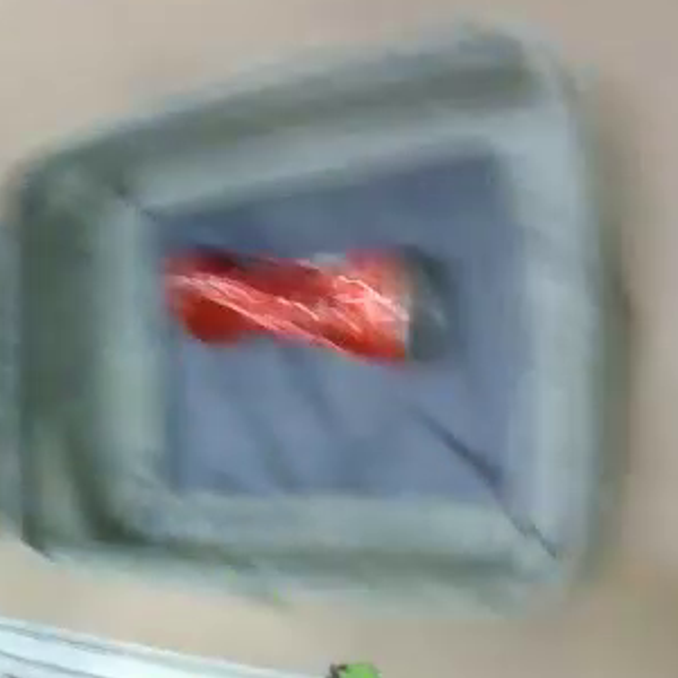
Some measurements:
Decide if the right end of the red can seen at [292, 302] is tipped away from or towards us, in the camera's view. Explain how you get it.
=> Ends: right [419, 316]; left [164, 291]
Axis, left to right (right, down, forward): x=0.85, y=0.11, z=-0.51
Result: towards
